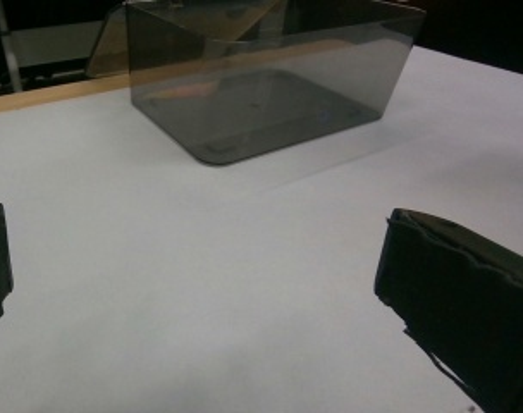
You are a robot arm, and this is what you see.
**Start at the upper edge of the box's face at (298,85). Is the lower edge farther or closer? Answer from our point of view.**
farther

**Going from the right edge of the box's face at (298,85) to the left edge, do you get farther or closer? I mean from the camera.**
closer

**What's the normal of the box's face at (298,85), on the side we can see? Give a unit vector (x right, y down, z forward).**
[0.63, 0.56, -0.54]

